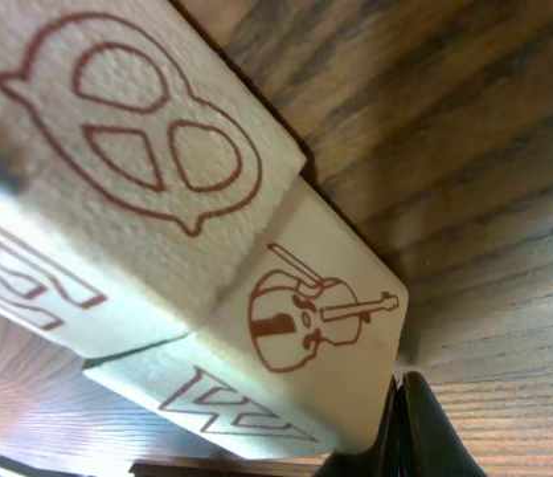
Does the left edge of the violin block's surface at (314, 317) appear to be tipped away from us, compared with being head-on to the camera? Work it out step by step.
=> Normal (right, down, forward): [0.54, -0.26, -0.80]
Result: No
